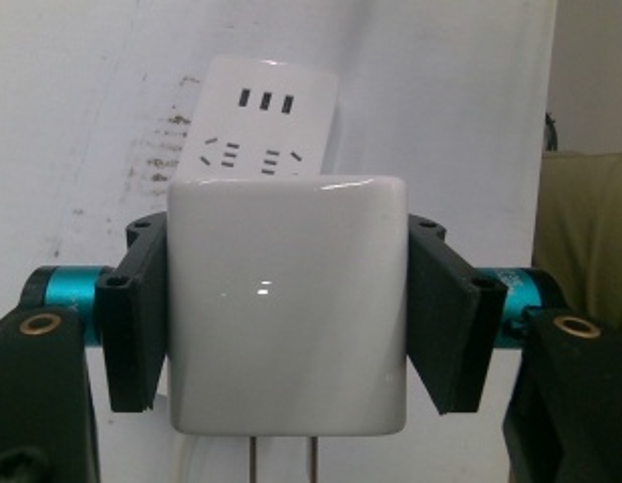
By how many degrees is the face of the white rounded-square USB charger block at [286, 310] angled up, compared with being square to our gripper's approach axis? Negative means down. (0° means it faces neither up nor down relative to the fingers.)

15

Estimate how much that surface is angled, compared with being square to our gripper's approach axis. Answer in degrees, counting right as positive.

-2

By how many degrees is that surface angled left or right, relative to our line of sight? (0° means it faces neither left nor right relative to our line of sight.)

Right by 4°.

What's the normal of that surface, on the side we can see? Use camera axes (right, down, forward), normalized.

[0.12, 0.04, -0.99]

